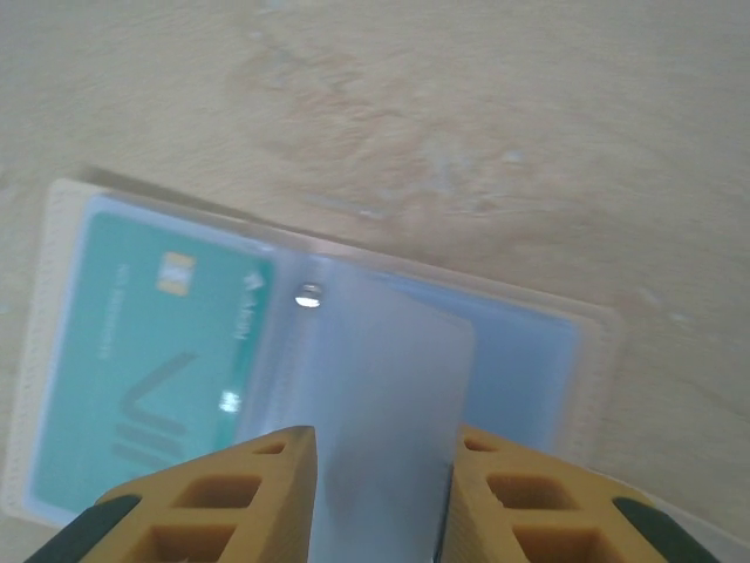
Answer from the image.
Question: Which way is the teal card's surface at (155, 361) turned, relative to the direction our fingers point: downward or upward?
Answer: up

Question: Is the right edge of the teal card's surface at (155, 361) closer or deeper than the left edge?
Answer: closer

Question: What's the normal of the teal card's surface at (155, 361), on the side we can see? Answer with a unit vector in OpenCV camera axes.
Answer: (-0.16, 0.07, -0.99)

